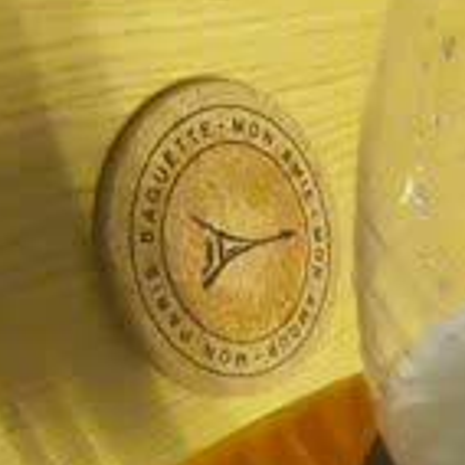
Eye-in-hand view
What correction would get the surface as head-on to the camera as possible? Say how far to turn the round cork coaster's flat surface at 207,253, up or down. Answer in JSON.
{"turn": "down", "degrees": 6}

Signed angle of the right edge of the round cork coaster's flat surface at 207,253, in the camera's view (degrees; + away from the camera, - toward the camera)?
45

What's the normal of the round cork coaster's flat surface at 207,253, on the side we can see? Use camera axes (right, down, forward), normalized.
x=0.72, y=-0.09, z=-0.69

